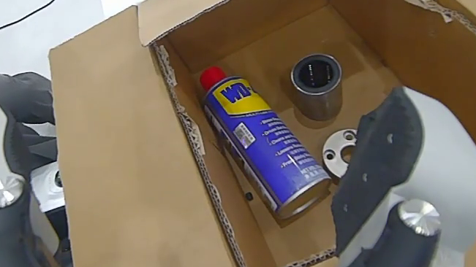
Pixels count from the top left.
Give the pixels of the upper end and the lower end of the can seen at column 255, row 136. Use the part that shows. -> column 207, row 69 and column 306, row 209
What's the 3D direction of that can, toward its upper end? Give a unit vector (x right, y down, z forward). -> x=-0.50, y=-0.74, z=0.46
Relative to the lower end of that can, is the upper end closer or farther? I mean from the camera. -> farther
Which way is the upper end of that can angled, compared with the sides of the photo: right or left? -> left
